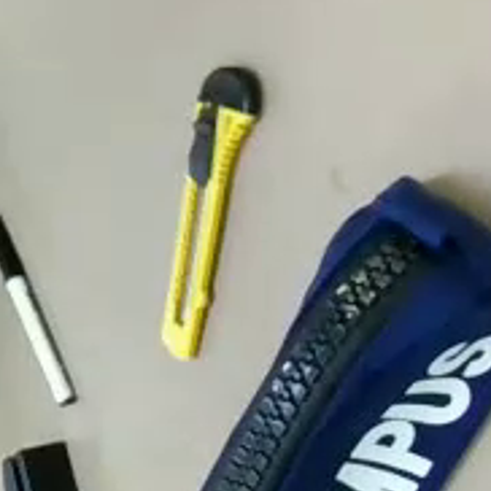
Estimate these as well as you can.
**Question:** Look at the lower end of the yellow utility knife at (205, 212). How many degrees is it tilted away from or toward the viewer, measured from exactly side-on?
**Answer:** 18° away

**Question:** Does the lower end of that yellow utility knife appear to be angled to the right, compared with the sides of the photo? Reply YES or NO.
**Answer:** NO

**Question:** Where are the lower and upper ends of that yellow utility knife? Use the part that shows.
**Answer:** (174, 356) and (231, 66)

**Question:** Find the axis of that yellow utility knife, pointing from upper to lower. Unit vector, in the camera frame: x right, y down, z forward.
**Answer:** x=-0.21, y=0.92, z=0.33

